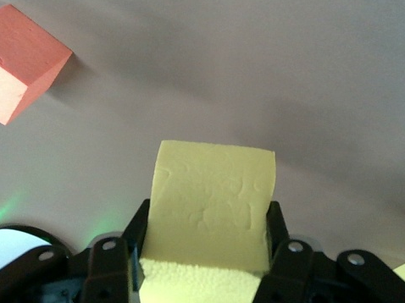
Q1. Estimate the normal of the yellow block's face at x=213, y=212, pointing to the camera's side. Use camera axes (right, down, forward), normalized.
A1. x=-0.04, y=-0.62, z=-0.78

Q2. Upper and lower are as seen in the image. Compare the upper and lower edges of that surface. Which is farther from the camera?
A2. Upper

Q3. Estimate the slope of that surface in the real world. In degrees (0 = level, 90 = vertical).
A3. 83°

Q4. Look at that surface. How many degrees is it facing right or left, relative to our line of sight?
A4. 1° left

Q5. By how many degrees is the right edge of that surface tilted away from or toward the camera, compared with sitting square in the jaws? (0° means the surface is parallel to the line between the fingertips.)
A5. 2° away

